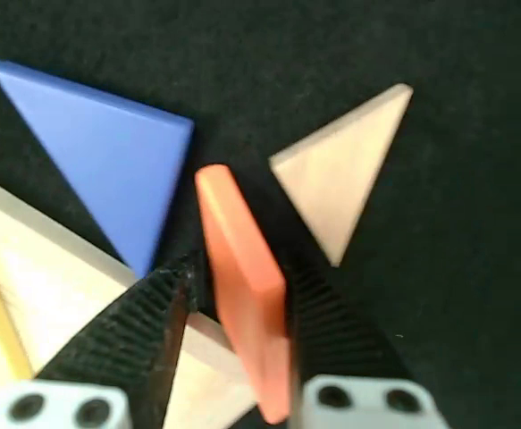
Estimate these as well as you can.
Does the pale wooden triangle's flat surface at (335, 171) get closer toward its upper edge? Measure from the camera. yes
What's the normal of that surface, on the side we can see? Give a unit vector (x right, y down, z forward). (0.06, 0.41, -0.91)
